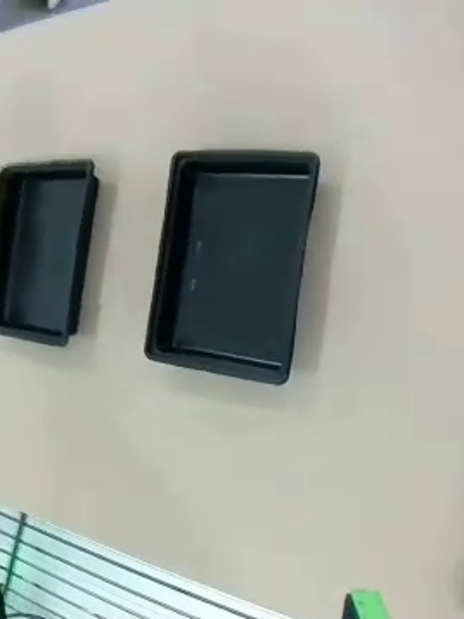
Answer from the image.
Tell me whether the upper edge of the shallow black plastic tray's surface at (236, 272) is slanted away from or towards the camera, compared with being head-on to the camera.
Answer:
away from the camera
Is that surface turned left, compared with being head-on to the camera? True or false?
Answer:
true
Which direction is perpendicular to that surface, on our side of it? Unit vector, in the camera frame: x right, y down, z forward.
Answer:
(-0.45, -0.09, -0.89)
